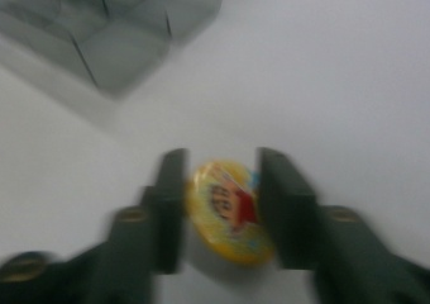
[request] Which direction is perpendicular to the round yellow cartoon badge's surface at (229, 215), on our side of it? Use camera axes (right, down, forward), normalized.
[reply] [0.06, -0.46, -0.88]
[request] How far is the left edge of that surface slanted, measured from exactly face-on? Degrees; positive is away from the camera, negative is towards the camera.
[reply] -7
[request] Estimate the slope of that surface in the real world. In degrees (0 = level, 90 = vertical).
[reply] 8°
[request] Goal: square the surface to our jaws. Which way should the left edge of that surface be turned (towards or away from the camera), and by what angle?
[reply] 0°
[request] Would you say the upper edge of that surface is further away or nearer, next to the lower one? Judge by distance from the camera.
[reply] Further away
